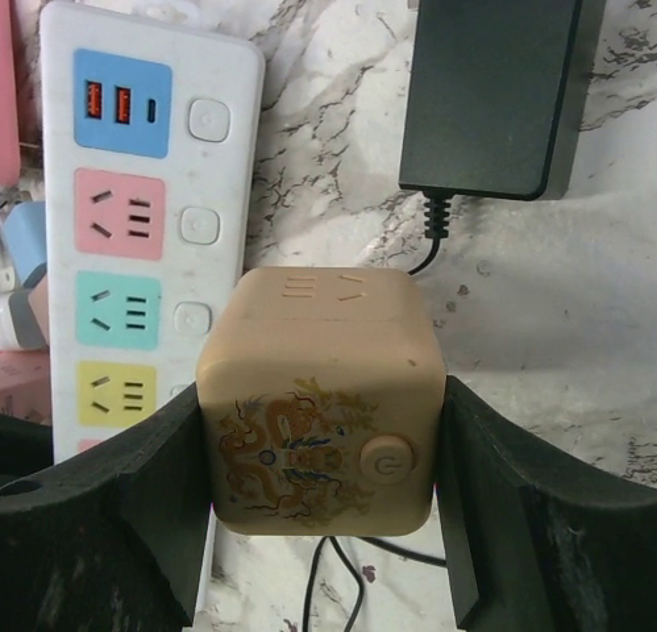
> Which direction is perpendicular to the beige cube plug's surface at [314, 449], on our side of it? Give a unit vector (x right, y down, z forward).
(-0.04, 0.38, -0.93)
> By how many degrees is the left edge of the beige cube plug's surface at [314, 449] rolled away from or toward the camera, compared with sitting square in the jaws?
1 degree toward the camera
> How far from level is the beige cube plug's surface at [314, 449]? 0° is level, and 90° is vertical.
36 degrees
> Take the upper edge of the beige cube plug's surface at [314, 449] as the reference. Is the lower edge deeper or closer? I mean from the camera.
deeper
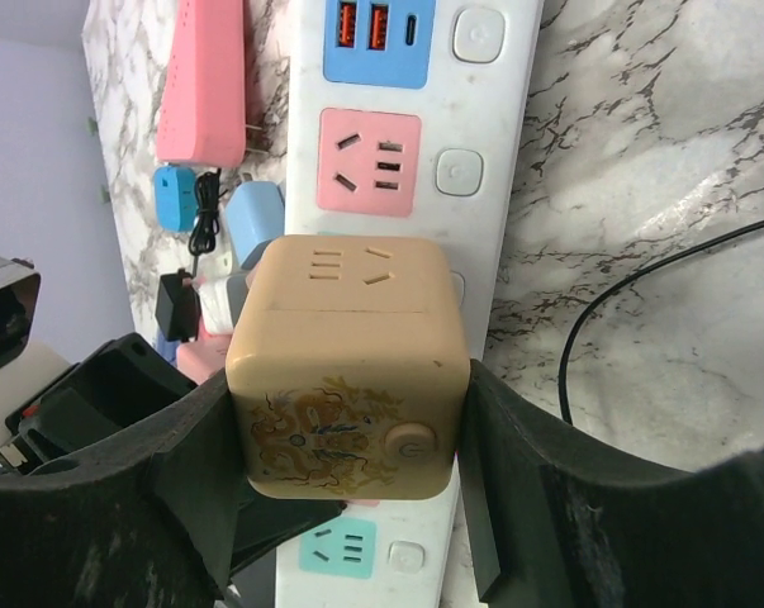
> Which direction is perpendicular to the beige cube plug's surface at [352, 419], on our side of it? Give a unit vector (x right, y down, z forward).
(-0.01, 0.48, -0.88)
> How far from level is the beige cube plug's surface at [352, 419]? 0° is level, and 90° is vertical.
51 degrees
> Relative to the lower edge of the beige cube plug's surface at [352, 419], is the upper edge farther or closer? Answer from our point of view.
closer
